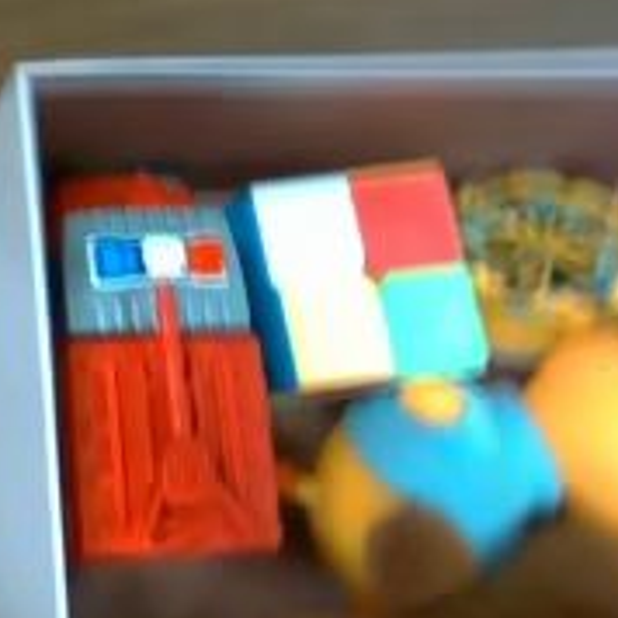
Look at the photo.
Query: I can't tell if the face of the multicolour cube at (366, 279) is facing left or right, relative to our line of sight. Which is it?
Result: Right.
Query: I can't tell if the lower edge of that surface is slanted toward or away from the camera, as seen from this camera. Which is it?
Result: Toward.
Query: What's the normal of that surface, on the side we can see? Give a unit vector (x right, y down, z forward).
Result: [0.47, -0.19, -0.86]
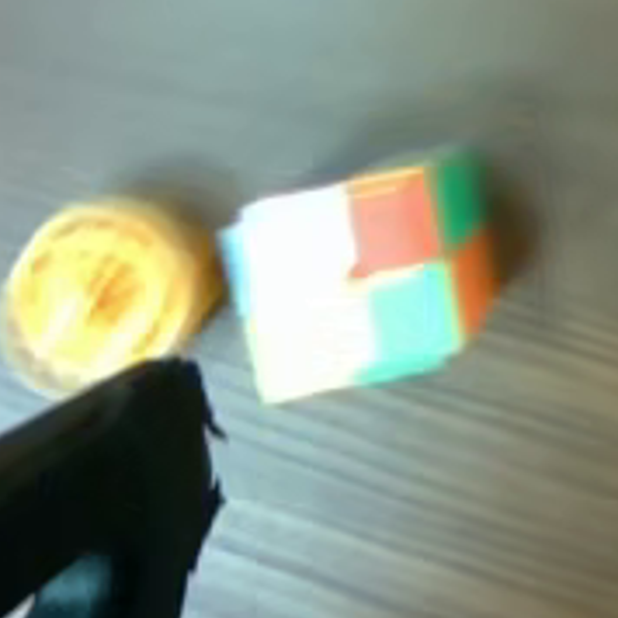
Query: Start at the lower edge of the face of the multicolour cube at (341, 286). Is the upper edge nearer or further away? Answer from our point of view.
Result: Nearer.
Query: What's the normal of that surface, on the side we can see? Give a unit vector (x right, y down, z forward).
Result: [-0.21, 0.19, -0.96]
